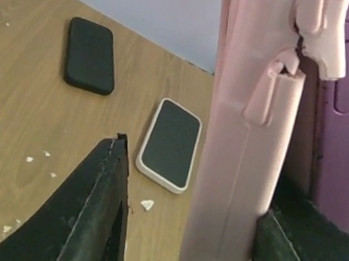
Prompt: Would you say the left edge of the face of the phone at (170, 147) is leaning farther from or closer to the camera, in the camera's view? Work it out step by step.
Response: Normal (right, down, forward): [0.51, -0.59, -0.62]
Result: Closer to the camera

